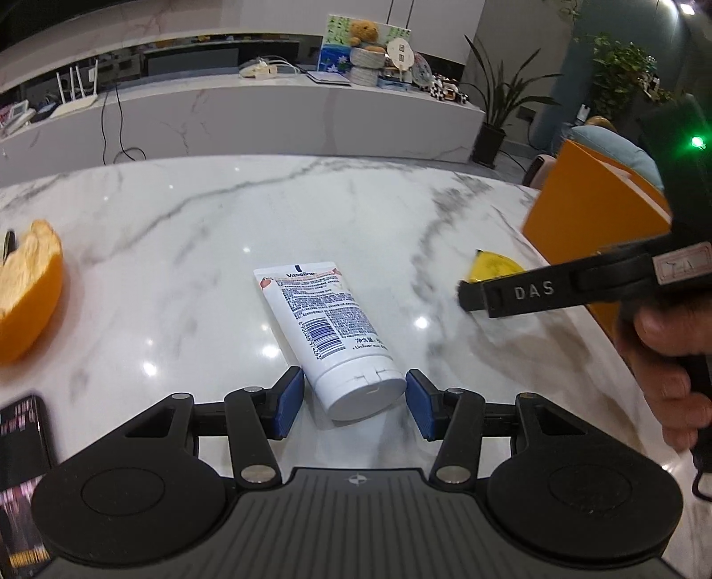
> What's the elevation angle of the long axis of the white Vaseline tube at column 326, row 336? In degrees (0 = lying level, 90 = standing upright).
4 degrees.
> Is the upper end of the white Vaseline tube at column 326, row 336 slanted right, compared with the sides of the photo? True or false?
False.
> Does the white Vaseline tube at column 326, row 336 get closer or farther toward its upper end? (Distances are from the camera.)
Farther.
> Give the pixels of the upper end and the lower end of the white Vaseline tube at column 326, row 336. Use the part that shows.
column 277, row 255 and column 378, row 417
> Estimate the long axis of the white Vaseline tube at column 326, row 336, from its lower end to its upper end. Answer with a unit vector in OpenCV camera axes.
x=-0.49, y=-0.63, z=0.60
